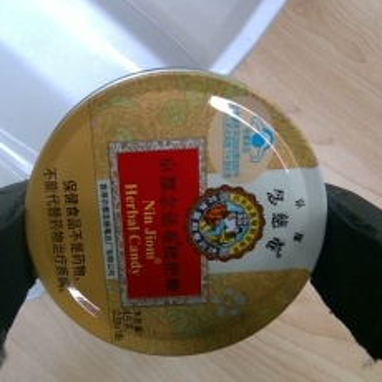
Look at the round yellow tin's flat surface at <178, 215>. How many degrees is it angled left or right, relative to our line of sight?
6° right
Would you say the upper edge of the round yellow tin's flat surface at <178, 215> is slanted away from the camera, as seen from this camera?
no
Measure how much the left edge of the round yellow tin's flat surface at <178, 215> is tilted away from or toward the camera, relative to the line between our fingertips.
1° away
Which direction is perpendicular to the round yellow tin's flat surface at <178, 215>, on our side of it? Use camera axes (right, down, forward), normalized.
x=0.13, y=0.23, z=-0.97
